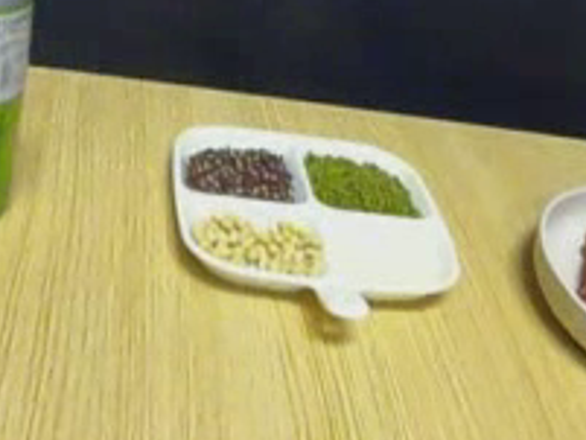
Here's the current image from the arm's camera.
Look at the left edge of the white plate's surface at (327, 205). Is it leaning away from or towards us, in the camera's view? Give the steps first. Normal (right, down, forward): [0.24, -0.80, -0.56]
Result: Towards us
